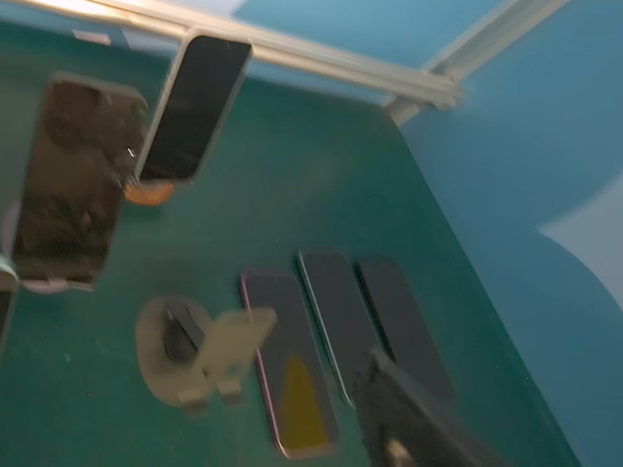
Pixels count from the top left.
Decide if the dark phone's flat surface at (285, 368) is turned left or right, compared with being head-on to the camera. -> Right
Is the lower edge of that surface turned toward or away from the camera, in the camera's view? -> Toward the camera
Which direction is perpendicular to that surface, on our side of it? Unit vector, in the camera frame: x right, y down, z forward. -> x=0.64, y=-0.43, z=-0.64
